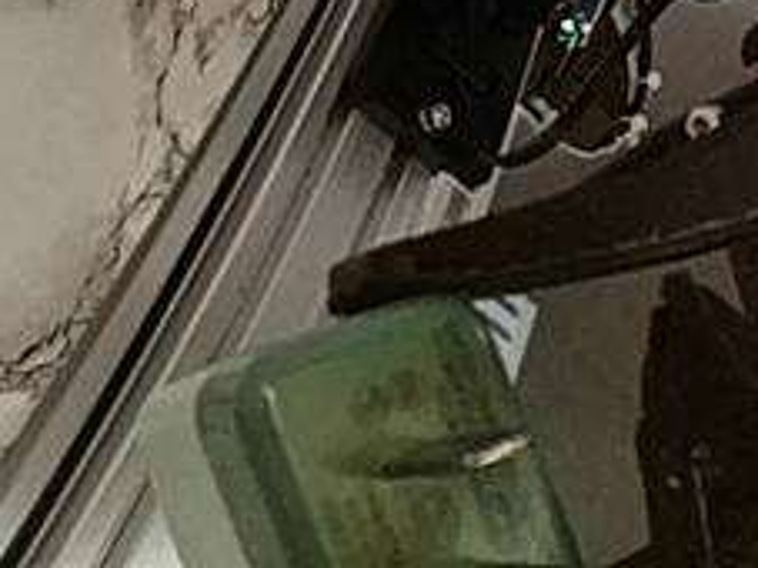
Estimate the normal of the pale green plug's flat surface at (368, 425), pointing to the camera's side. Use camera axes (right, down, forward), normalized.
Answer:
[0.38, -0.18, -0.91]
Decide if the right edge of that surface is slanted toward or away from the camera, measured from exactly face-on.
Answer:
Away.
